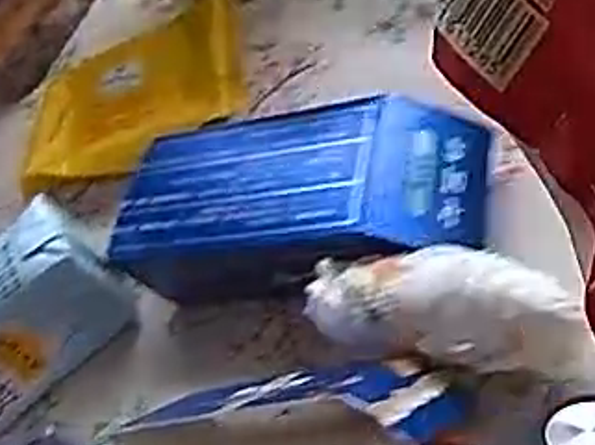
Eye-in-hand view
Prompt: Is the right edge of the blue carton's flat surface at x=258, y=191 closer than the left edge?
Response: Yep

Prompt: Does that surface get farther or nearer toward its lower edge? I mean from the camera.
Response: Nearer

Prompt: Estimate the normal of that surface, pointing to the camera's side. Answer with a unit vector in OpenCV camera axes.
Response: [-0.48, -0.55, -0.69]

